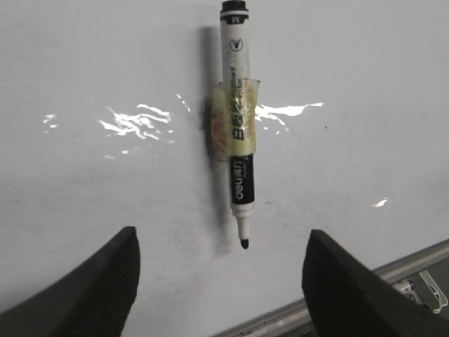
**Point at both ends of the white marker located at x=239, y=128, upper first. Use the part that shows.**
x=233, y=0 and x=244, y=248

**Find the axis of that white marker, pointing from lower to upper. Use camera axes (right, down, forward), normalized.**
(-0.05, -0.98, -0.21)

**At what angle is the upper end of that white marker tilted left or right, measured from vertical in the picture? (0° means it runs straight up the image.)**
3 deg left.

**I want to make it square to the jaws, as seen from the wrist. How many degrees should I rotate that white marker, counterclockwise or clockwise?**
Turn it 5 deg clockwise.

